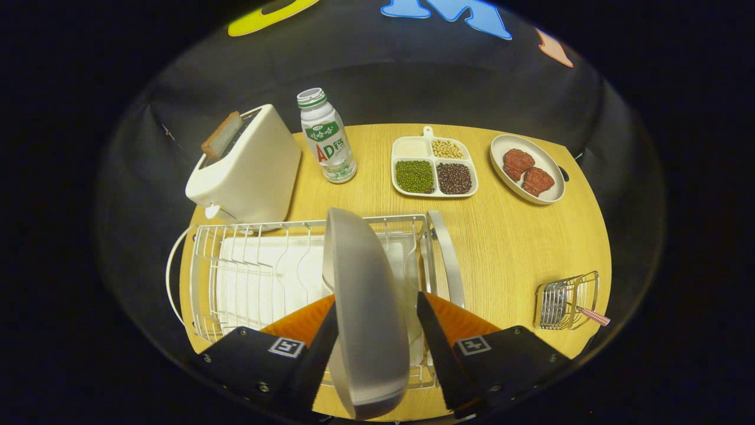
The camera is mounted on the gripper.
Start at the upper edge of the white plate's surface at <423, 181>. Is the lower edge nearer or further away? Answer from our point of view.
Nearer.

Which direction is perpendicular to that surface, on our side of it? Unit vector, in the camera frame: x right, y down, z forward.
[-0.07, -0.42, -0.90]

